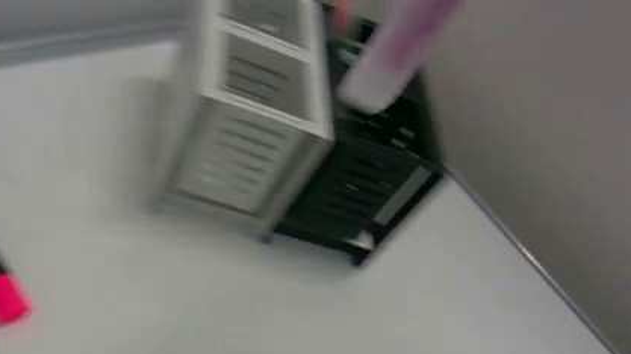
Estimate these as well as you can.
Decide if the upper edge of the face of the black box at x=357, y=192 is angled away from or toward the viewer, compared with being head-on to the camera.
Toward.
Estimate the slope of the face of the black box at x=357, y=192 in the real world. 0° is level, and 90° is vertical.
88 degrees.
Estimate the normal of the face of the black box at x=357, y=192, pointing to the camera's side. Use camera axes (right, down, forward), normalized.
(0.06, 0.70, -0.71)
